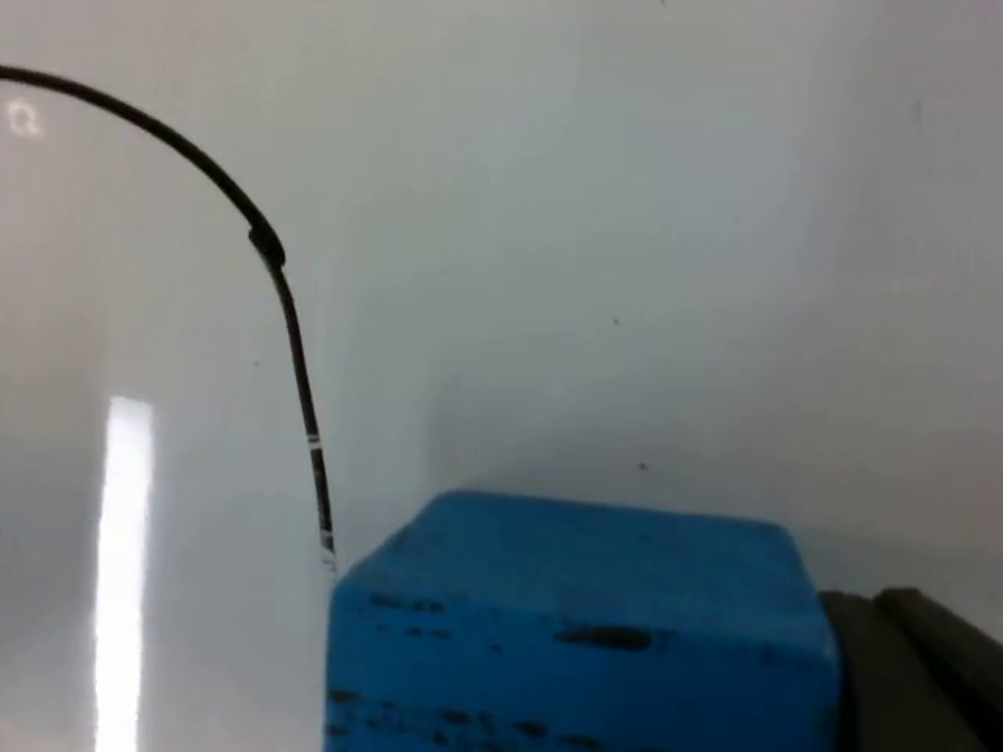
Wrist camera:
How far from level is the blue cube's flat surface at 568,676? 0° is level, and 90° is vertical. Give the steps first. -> Normal (right, down, forward): [-0.23, 0.04, -0.97]
Up: [-0.22, 0.05, -0.97]
Result: 1°
